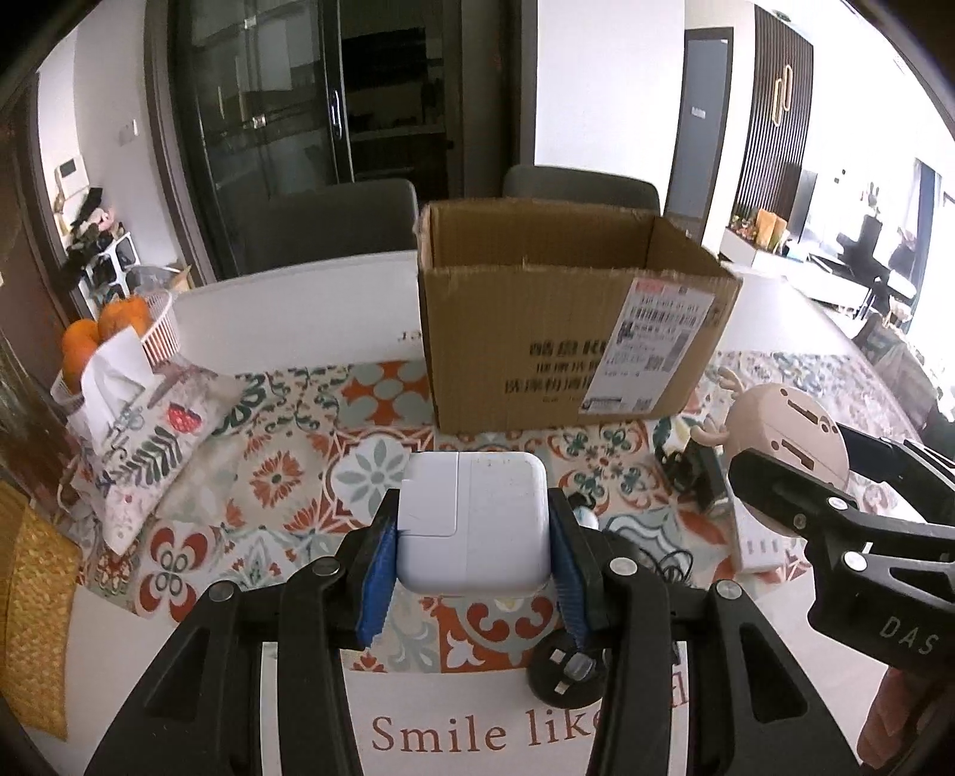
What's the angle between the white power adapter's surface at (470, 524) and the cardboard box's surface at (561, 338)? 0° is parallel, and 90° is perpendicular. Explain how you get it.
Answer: Normal (right, down, forward): (0.01, -0.55, -0.84)
Other normal: (0.07, 0.71, -0.70)
Result: 79 degrees
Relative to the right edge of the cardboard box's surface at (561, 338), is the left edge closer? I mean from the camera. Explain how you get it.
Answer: Normal (right, down, forward): (0.07, 0.71, -0.70)
Result: yep
